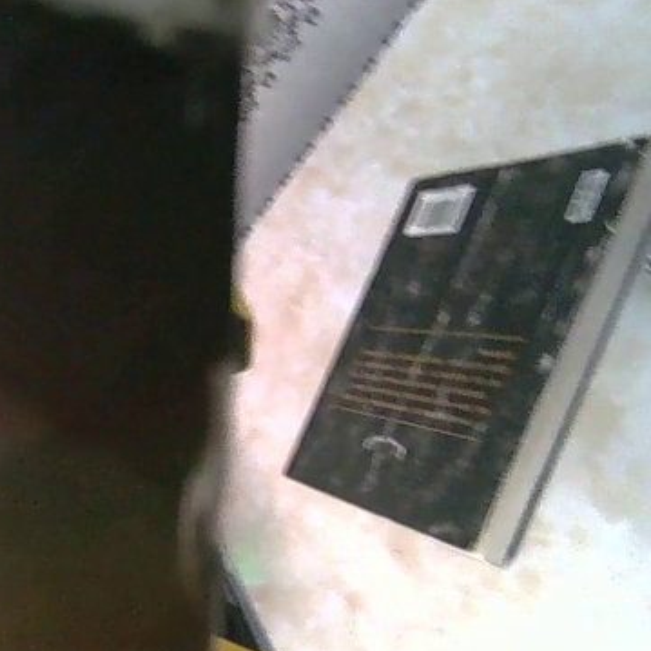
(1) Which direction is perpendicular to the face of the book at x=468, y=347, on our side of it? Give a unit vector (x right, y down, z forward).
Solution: [-0.68, -0.46, -0.57]
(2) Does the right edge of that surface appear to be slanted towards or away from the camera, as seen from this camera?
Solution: Towards the camera
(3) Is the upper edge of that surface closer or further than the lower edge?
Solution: Further
